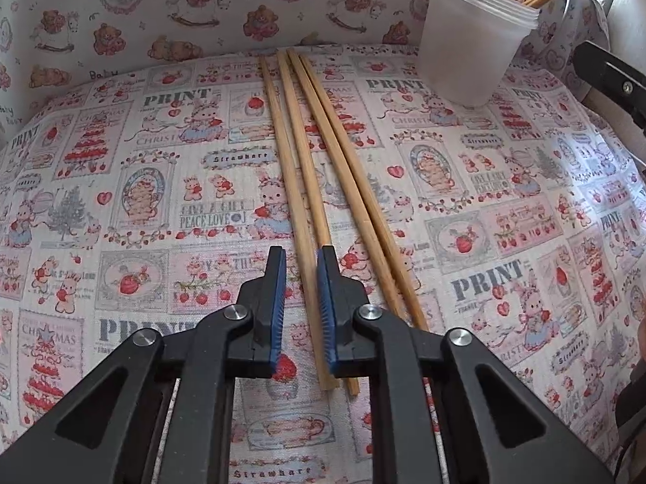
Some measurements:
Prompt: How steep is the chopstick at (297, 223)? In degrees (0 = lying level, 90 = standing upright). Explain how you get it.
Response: Ends: upper (266, 55); lower (329, 389)
Axis, lower to upper (right, down, forward): x=-0.21, y=-0.90, z=0.37
Up: x=0.11, y=-0.41, z=-0.91
Result: 0°.

